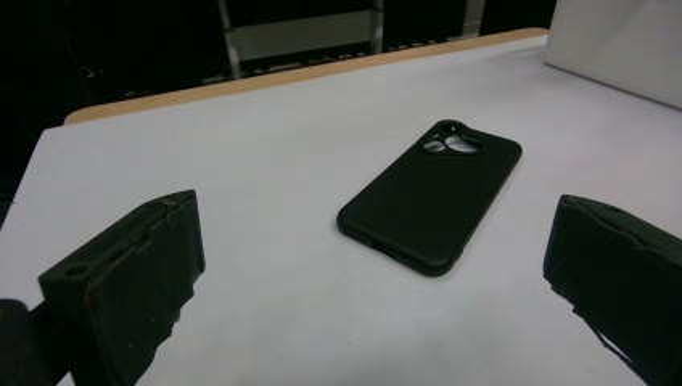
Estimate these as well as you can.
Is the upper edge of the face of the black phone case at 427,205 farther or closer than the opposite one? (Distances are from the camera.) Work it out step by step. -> Normal (right, down, forward): x=0.00, y=-0.77, z=-0.63
Result: farther
